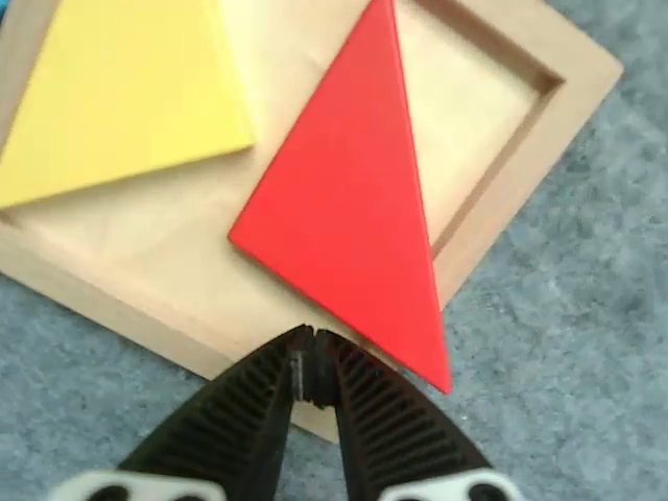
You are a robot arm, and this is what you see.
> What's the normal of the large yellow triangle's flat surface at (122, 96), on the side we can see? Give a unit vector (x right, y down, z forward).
[-0.05, 0.30, -0.95]
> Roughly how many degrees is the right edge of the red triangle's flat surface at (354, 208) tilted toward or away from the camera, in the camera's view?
2 degrees toward the camera
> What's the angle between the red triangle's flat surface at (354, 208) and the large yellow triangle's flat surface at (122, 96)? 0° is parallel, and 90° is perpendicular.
2 degrees
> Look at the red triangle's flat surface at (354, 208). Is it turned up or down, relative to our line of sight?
down
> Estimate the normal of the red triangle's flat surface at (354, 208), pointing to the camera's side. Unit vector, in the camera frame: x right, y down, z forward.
[-0.07, 0.30, -0.95]
